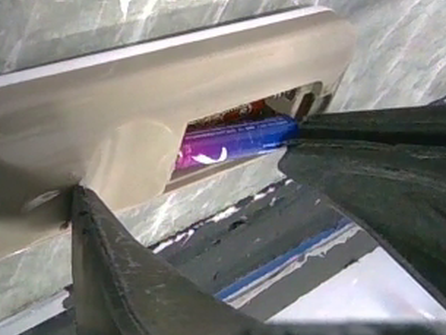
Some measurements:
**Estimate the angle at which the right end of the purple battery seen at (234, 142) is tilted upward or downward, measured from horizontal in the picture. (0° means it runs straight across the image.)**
12° up

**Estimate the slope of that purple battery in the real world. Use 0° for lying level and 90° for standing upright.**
8°

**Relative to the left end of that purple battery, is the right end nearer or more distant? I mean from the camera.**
more distant

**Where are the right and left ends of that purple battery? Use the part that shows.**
(298, 128) and (172, 155)

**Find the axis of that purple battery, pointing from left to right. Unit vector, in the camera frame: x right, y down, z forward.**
(0.75, -0.19, 0.63)

